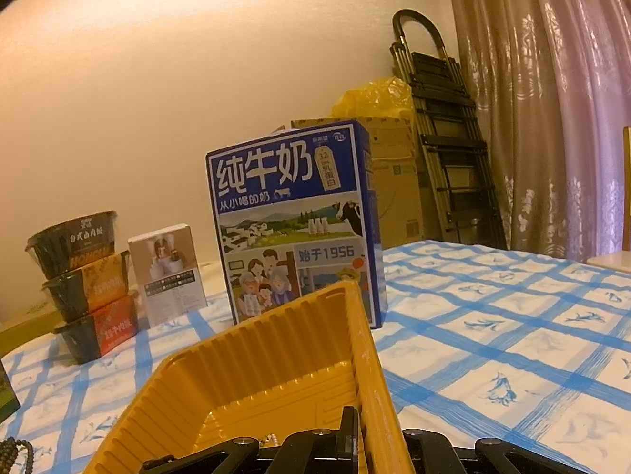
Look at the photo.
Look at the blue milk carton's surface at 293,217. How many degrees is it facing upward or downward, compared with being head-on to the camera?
5° downward

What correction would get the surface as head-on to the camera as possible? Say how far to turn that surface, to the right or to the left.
Turn it 20° to the right

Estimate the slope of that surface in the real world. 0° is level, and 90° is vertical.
89°

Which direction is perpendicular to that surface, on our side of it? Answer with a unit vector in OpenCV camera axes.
[-0.29, 0.13, -0.95]

